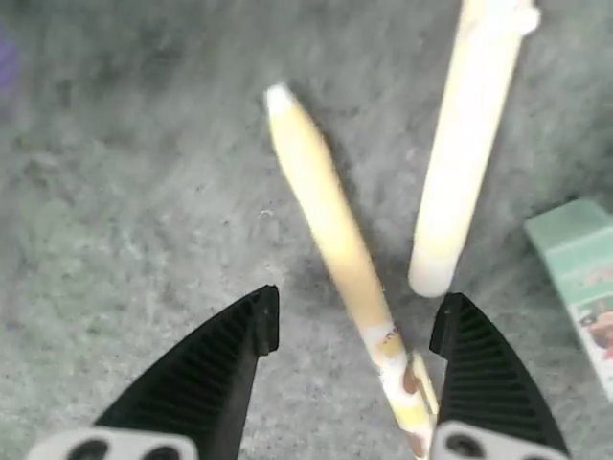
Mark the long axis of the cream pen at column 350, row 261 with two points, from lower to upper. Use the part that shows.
column 435, row 456 and column 272, row 85
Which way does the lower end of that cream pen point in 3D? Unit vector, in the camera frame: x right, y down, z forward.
[0.39, 0.84, 0.38]
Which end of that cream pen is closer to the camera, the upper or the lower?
upper
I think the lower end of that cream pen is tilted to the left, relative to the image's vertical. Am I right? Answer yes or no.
no
